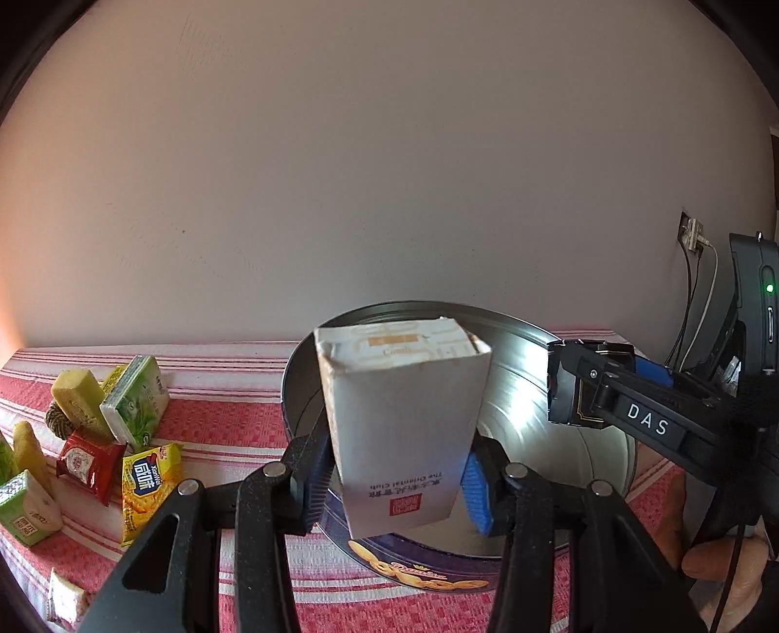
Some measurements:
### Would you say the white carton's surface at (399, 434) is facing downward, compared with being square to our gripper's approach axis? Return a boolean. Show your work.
Normal (right, down, forward): x=0.23, y=0.34, z=-0.91
Fingers: x=0.00, y=-0.21, z=0.98
Result: true

